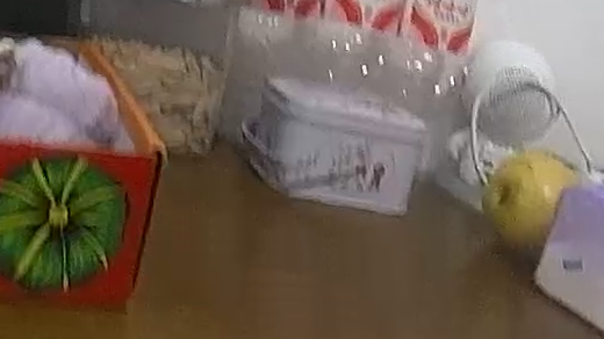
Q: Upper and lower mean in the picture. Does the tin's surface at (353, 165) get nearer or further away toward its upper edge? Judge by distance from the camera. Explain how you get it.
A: Normal (right, down, forward): (0.34, 0.26, -0.90)
Result: nearer
